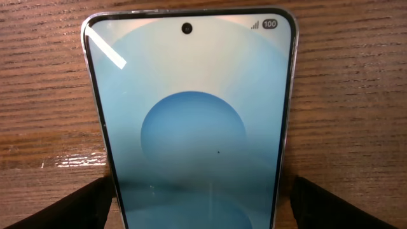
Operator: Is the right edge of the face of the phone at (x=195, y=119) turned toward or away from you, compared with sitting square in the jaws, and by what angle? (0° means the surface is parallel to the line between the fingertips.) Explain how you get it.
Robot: Normal (right, down, forward): (-0.02, 0.33, -0.94)
Line between the fingertips: (1.00, 0.01, 0.00)
Result: Toward by 1 degree
